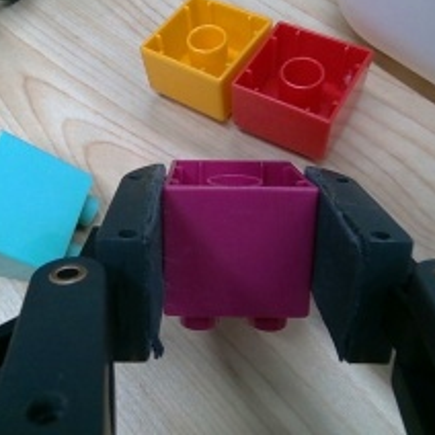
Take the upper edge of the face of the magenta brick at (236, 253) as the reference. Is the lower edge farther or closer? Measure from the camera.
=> Farther.
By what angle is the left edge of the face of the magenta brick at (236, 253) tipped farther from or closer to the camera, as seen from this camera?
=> Closer to the camera by 4 degrees.
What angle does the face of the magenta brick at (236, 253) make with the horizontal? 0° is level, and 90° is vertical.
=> 41 degrees.
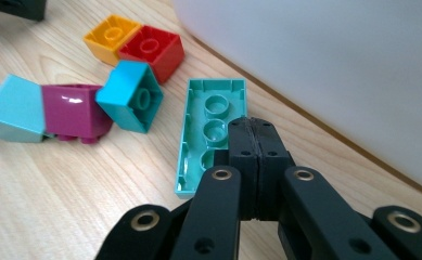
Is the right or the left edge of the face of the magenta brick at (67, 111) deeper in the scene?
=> The left edge.
